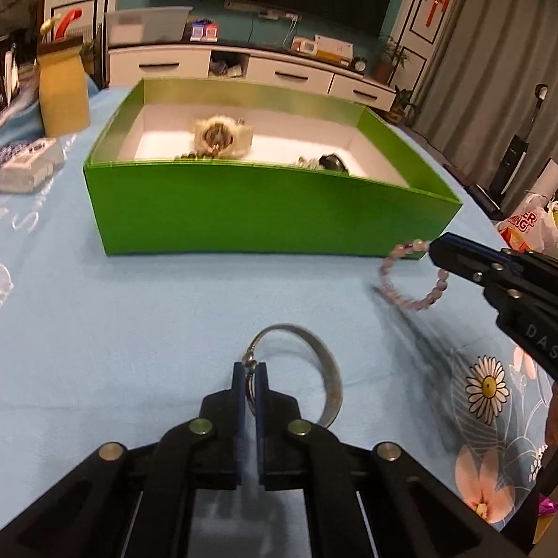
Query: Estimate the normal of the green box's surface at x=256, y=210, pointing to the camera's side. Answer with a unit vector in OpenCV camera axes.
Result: x=0.20, y=0.80, z=-0.56
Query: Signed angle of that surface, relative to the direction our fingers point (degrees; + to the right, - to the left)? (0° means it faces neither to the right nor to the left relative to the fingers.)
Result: 10
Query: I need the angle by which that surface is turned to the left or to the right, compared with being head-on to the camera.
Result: 12 degrees to the right
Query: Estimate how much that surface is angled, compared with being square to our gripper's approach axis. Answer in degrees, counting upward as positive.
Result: -42
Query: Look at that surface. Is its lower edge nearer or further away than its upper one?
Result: Further away
